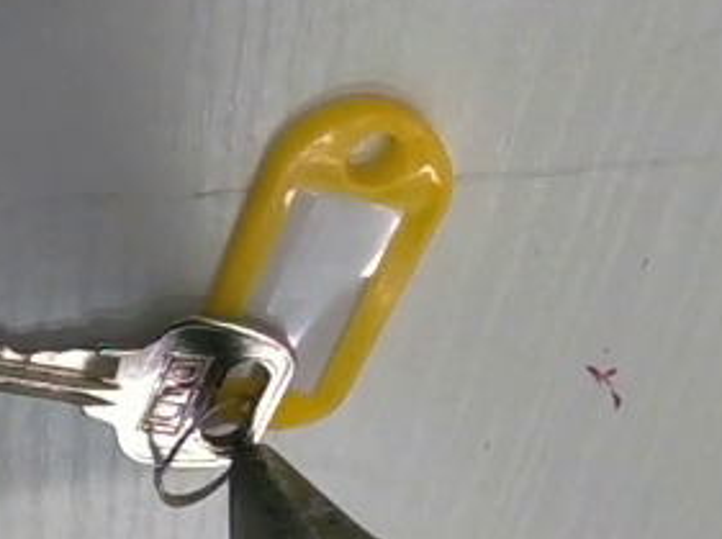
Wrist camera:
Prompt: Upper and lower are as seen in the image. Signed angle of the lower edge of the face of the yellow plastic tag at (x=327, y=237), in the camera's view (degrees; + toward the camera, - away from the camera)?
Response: -37

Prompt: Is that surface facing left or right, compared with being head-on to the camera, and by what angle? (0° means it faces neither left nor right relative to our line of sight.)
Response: 18° right

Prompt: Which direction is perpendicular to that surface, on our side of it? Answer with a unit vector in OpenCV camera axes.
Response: x=0.28, y=0.60, z=-0.75

